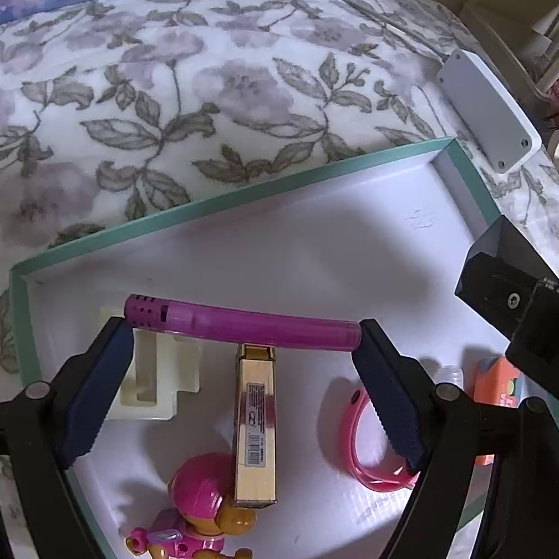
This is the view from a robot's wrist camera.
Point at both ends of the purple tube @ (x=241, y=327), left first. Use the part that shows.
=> (x=124, y=308) and (x=360, y=338)
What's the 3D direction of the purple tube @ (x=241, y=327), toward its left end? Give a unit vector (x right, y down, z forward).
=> [-0.98, -0.13, -0.15]
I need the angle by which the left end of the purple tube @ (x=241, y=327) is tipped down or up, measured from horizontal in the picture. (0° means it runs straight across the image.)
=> Up by 7 deg
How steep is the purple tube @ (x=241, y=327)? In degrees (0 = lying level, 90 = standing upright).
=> 0 deg
